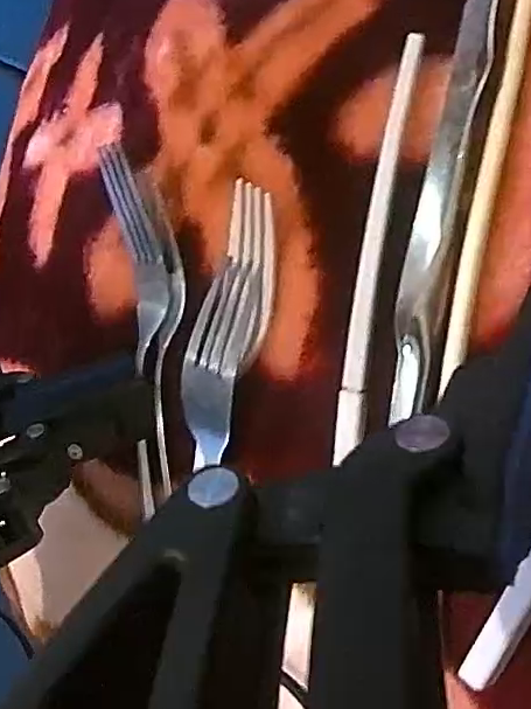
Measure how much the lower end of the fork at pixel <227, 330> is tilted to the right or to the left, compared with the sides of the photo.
16 degrees left.
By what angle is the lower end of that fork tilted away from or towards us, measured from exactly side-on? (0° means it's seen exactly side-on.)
6 degrees away.
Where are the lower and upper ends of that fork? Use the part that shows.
<193, 470> and <272, 192>
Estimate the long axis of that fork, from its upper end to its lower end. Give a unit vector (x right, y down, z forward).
[-0.31, 0.95, 0.11]
